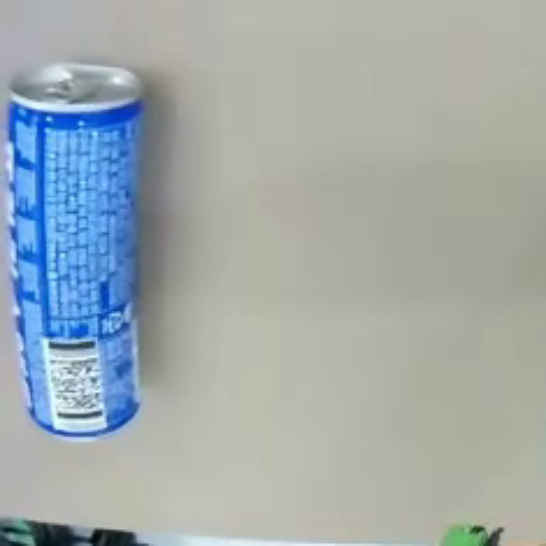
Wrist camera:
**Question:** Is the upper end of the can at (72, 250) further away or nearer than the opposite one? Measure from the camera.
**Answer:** nearer

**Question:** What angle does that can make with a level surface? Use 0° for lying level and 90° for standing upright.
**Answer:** 0°

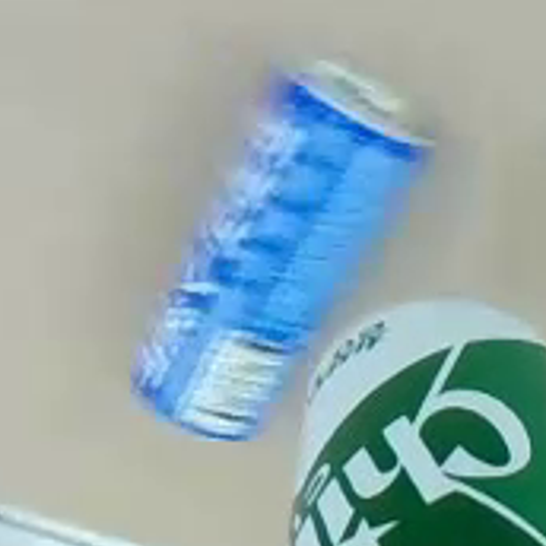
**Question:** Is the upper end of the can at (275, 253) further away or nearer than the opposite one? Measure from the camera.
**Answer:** nearer

